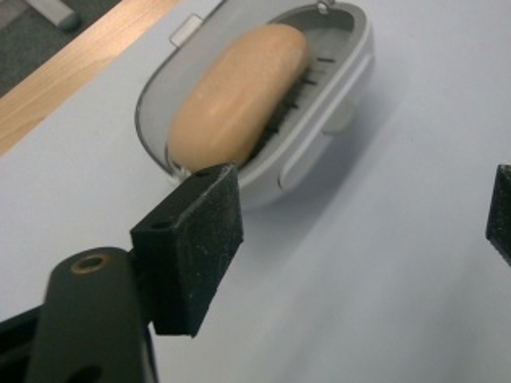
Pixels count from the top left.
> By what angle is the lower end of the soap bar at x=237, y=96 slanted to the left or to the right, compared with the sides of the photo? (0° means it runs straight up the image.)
39° to the left
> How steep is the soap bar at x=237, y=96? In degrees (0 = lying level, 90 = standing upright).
1°
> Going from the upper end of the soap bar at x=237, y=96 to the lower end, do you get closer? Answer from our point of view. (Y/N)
Y
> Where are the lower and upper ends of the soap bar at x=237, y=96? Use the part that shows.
x=181, y=167 and x=294, y=25
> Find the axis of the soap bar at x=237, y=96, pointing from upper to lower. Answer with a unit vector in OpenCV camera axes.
x=-0.57, y=0.82, z=-0.10
